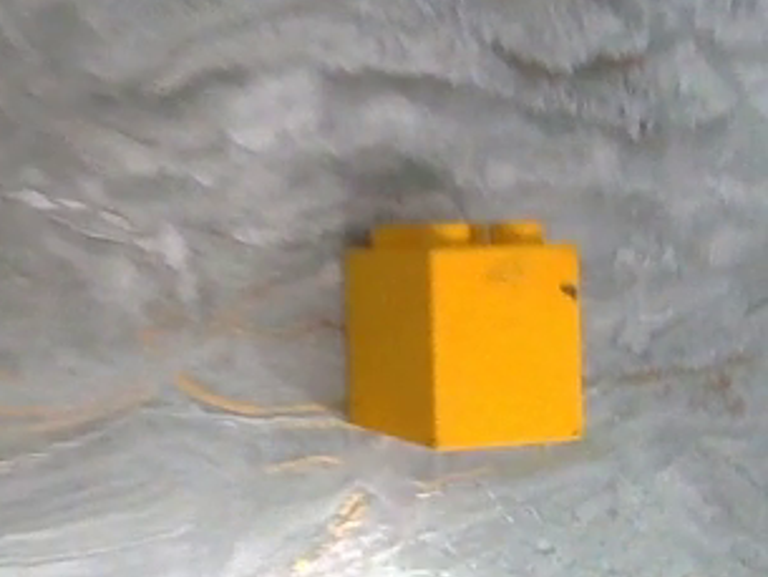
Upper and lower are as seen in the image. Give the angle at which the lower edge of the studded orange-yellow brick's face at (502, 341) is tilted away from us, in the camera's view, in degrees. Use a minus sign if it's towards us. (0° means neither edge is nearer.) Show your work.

Normal (right, down, forward): [0.50, 0.01, -0.86]
Result: 4

